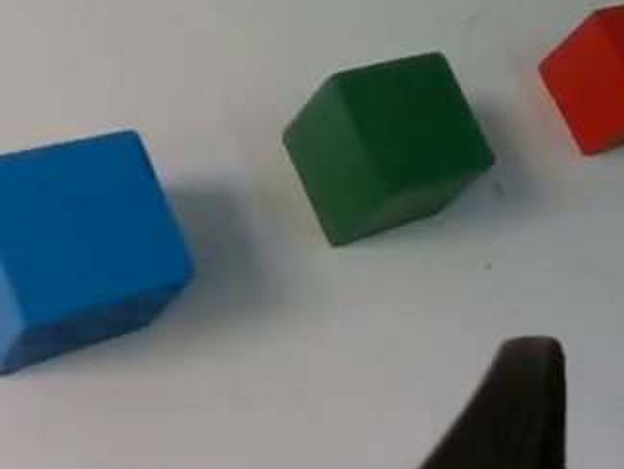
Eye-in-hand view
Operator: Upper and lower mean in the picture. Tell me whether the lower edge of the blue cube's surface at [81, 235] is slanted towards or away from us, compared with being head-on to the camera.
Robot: Towards.
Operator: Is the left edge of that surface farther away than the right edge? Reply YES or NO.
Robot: NO
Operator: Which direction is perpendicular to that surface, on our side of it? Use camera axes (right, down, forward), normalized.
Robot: x=0.32, y=-0.43, z=-0.84
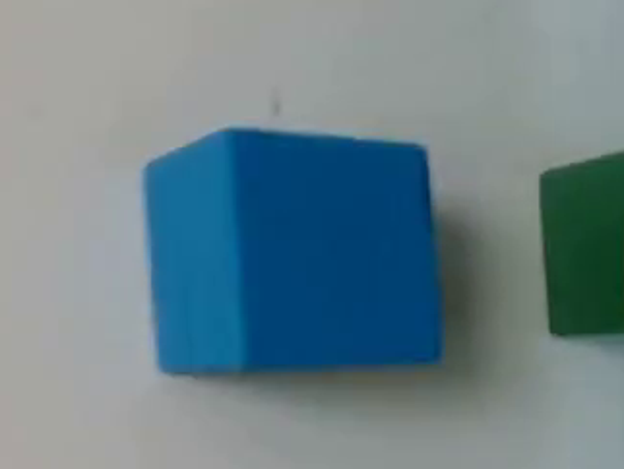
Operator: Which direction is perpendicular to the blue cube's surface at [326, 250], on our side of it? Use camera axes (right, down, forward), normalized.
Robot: x=0.43, y=-0.15, z=-0.89
